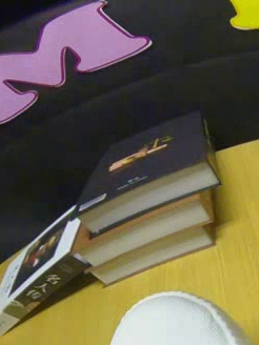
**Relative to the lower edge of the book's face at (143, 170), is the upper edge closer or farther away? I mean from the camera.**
Farther away.

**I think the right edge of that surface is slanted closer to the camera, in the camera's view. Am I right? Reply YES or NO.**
YES

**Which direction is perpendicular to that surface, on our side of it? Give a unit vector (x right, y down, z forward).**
x=-0.53, y=-0.79, z=-0.32

